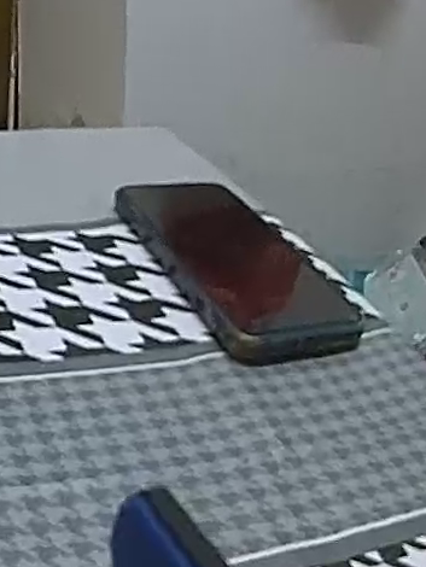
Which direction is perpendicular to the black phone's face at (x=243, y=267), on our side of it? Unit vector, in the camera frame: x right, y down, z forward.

[0.17, -0.86, -0.48]

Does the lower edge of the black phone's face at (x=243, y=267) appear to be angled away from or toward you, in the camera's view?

toward

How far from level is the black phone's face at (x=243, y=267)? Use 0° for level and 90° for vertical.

1 degree

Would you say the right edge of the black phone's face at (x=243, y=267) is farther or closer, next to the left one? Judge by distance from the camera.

farther

